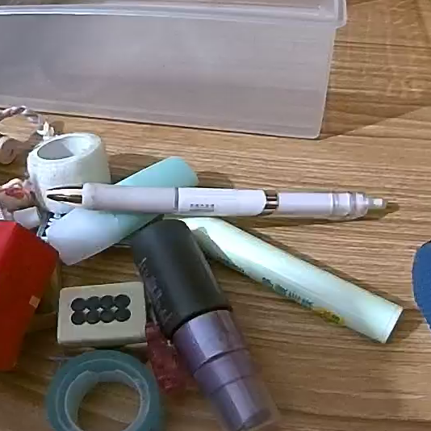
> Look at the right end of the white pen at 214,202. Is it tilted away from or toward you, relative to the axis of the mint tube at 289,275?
Away
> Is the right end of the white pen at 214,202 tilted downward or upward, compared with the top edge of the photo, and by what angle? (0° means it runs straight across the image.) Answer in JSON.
{"direction": "down", "degrees": 2}
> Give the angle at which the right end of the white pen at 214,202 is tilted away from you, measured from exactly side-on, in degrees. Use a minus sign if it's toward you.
8
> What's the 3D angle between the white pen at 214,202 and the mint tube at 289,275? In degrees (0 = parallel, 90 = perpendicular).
39 degrees
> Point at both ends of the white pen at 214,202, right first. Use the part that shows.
385,204 and 43,193
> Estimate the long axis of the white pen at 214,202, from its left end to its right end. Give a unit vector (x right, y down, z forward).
[0.99, 0.03, 0.12]
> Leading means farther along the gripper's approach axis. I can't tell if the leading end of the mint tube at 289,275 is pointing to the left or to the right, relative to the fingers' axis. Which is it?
Left
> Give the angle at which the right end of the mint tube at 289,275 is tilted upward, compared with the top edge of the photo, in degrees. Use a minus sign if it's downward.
-27
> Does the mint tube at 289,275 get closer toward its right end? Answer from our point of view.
Yep
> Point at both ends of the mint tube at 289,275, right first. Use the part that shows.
395,328 and 183,218
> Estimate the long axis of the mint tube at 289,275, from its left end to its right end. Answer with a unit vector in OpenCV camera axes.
[0.82, 0.44, -0.37]
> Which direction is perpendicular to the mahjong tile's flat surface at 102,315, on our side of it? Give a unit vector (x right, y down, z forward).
[-0.04, -0.63, -0.77]
